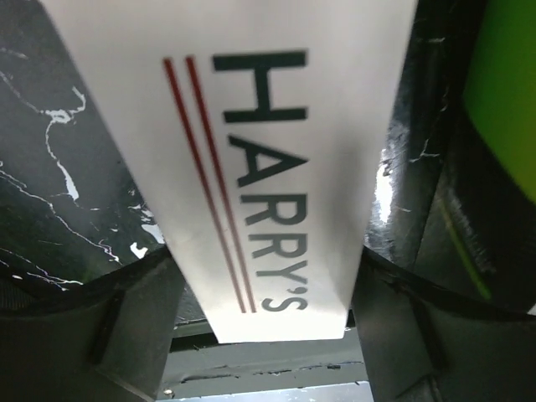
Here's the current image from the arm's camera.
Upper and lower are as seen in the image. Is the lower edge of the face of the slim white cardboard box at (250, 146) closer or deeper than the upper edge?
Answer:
Deeper
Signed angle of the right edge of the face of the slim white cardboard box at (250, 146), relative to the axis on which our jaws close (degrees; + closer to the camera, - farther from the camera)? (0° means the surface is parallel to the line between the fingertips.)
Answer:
0
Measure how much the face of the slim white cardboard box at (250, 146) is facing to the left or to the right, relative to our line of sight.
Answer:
Left by 4°
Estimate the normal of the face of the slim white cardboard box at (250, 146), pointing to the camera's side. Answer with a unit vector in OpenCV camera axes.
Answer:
(-0.02, 0.72, -0.69)
